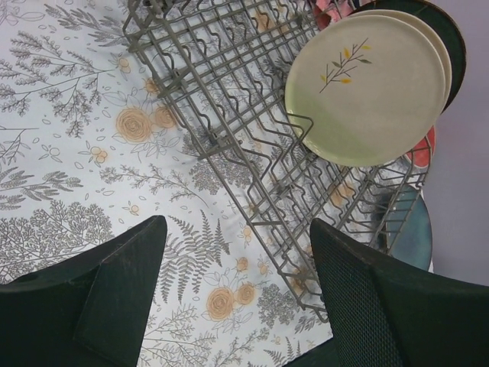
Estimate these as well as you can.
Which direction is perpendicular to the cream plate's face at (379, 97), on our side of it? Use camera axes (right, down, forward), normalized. x=-0.46, y=0.35, z=-0.82
